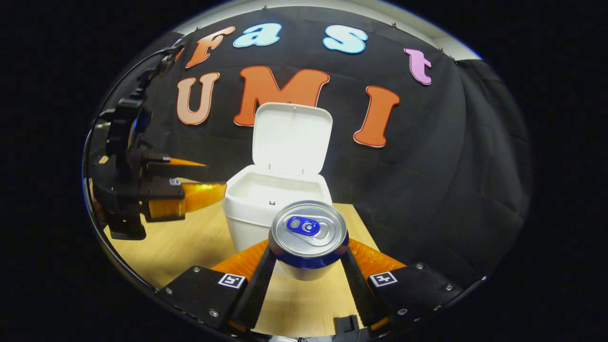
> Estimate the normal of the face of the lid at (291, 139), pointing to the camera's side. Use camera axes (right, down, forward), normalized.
[-0.08, 0.39, -0.92]
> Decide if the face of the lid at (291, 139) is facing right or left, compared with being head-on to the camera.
Left.
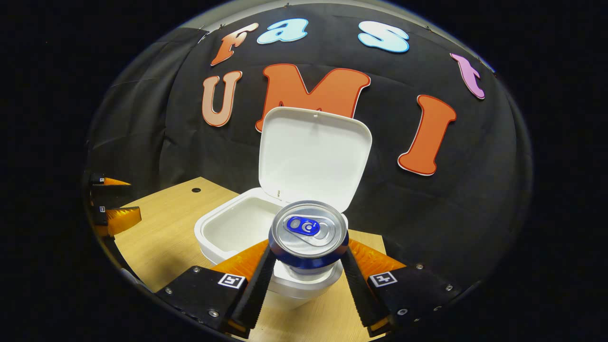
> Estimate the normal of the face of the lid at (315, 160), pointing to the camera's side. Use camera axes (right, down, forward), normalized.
[-0.37, 0.30, -0.88]
